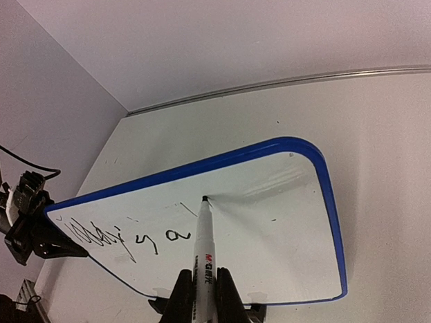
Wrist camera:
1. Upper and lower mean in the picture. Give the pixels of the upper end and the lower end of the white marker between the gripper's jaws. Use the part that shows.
<205, 196> and <203, 322>
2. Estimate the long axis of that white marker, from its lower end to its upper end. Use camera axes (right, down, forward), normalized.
[-0.03, -0.36, 0.93]
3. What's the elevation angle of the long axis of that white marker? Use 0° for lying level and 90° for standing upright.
24°
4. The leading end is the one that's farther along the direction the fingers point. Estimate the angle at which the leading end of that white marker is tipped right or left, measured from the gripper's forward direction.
1° right
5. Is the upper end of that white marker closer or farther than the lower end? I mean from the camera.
farther
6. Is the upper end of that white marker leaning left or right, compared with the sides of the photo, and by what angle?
1° right
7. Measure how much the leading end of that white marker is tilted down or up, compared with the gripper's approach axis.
6° down
